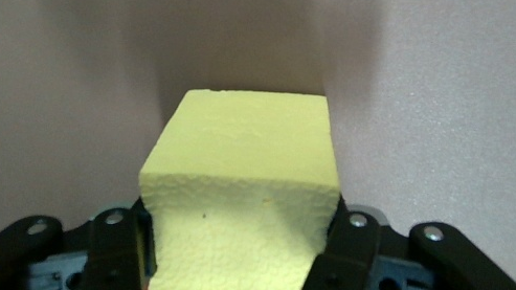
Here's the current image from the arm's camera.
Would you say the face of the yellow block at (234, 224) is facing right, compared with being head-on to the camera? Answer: No.
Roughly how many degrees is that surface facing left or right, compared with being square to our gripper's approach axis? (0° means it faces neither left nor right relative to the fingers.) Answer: 2 deg left.
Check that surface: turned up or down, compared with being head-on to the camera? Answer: Down.
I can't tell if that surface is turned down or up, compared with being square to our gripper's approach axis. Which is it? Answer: Down.
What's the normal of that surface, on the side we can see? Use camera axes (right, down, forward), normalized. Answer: [-0.07, 0.48, -0.87]
